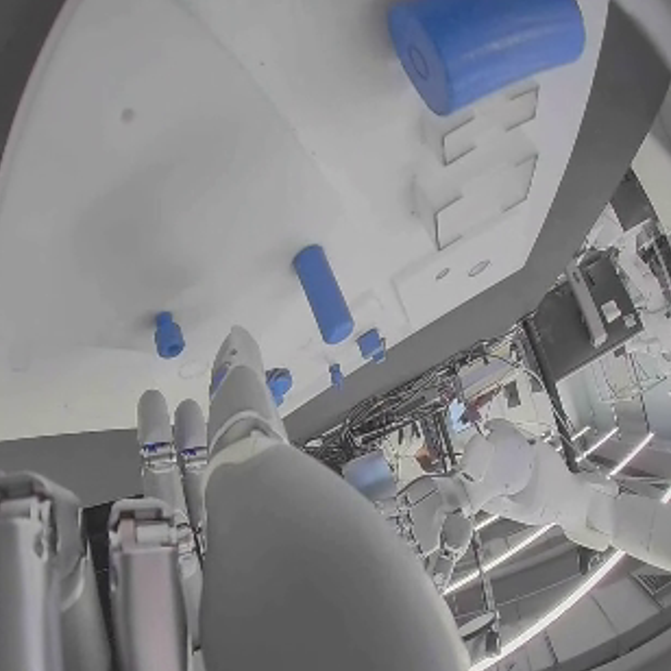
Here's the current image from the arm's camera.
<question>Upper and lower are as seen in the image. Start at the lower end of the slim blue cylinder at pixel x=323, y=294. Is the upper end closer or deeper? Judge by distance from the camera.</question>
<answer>Deeper</answer>
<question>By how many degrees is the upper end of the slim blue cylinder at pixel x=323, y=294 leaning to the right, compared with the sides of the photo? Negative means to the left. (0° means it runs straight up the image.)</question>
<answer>-22</answer>
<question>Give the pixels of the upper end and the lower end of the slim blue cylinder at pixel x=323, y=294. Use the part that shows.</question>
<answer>x=304, y=248 and x=342, y=341</answer>
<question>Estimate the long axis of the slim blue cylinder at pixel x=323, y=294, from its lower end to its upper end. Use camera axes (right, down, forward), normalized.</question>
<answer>x=-0.40, y=-0.85, z=0.35</answer>
